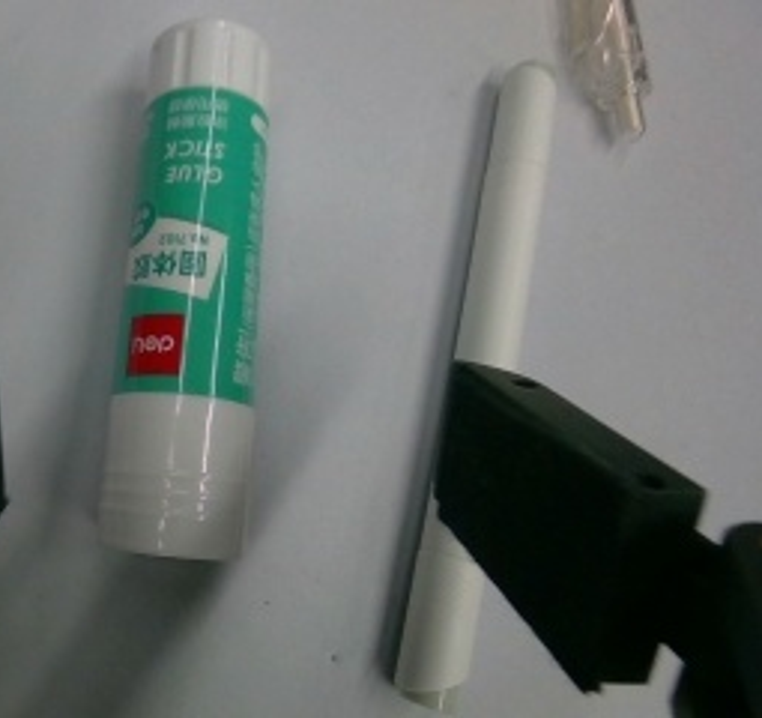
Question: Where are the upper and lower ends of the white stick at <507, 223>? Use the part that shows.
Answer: <534, 64> and <482, 366>

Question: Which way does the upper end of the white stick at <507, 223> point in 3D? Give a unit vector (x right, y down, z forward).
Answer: [0.19, -0.94, 0.29]

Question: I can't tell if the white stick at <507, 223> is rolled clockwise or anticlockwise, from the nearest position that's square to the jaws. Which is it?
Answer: clockwise

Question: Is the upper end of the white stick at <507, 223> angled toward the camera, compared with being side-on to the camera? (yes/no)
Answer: no

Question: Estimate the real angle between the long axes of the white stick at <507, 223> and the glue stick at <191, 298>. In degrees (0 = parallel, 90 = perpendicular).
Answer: 11°

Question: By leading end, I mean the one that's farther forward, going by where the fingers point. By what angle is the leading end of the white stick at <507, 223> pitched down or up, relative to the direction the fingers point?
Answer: 60° up

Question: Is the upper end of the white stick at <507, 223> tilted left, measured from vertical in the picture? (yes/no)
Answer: no

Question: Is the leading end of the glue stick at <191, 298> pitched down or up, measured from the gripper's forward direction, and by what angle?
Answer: 63° up

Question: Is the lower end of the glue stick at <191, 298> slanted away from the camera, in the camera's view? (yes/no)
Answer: no

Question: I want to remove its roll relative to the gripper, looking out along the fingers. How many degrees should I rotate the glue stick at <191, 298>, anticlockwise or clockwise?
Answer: turn it 6° anticlockwise

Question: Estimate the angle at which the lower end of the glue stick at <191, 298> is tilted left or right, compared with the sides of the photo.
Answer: 5° left

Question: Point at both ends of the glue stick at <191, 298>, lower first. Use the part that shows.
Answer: <166, 555> and <217, 21>

